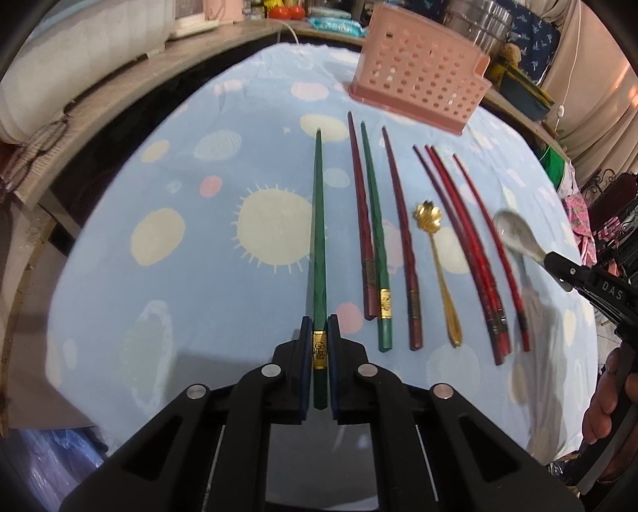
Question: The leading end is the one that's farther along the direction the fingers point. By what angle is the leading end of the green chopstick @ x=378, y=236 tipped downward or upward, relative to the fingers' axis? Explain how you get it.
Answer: Ends: upper x=361, y=122; lower x=386, y=351
Axis, lower to upper (right, down, forward): x=0.04, y=-0.88, z=0.48
Fingers: x=-0.01, y=-0.25, z=0.97
Result: 47 deg up

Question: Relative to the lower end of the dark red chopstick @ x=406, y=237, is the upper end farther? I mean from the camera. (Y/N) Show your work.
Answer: Ends: upper x=383, y=126; lower x=416, y=350
Axis, lower to upper (right, down, forward): x=0.06, y=-0.88, z=0.48
Result: Y

